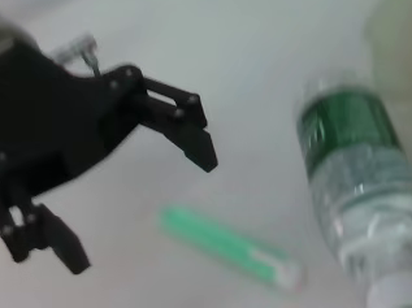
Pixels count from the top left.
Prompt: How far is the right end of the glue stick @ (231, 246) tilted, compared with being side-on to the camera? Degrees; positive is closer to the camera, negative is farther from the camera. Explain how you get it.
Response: Ends: right (301, 281); left (161, 212)
Axis, left to right (right, down, forward): x=0.67, y=0.27, z=-0.69
Result: 40

